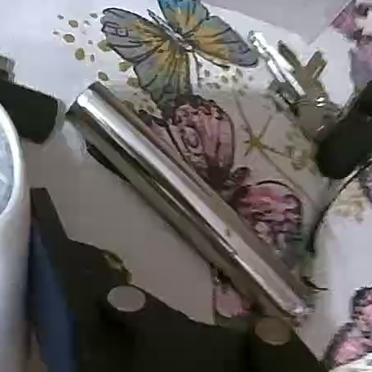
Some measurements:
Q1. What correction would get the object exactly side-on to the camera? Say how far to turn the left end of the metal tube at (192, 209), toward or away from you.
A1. turn it away from me by 13°

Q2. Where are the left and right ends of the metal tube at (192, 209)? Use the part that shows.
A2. (75, 100) and (302, 320)

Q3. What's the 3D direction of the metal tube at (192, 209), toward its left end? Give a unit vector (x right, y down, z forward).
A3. x=-0.73, y=-0.67, z=-0.16

